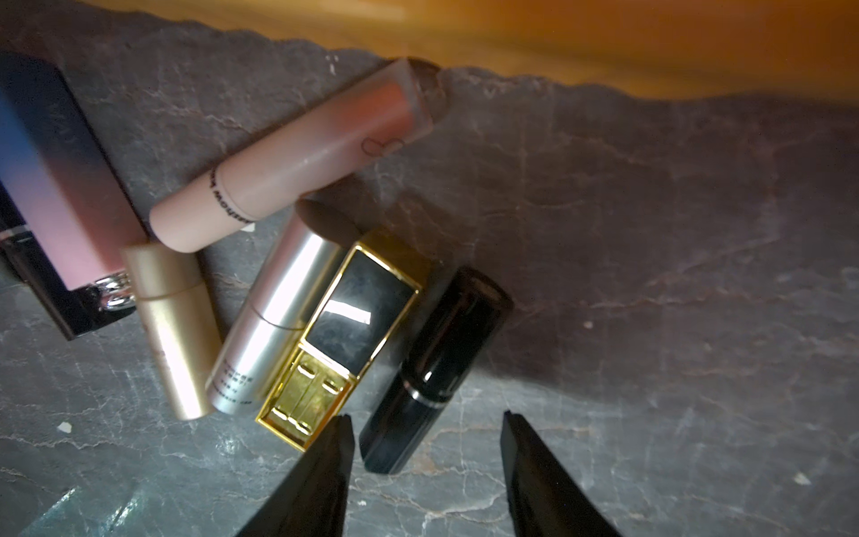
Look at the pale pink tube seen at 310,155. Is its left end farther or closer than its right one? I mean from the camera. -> farther
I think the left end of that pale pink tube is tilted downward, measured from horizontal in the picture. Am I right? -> yep
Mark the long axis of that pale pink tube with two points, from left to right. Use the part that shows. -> 156,235 and 443,86
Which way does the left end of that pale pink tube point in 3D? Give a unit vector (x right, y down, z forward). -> (-0.92, 0.35, 0.17)
